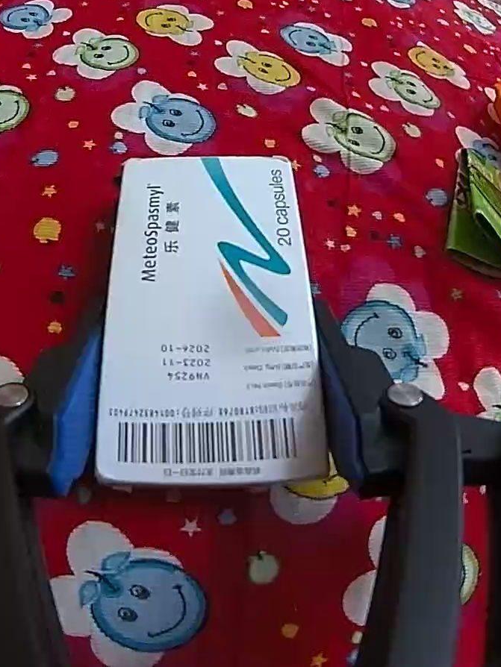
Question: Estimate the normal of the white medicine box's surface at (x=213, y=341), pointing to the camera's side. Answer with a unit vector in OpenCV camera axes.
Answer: x=0.10, y=-0.39, z=-0.92

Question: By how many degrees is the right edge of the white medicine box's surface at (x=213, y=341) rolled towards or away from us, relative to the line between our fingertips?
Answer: 1° away from us

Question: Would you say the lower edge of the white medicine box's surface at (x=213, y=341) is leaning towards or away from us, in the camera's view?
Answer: towards us

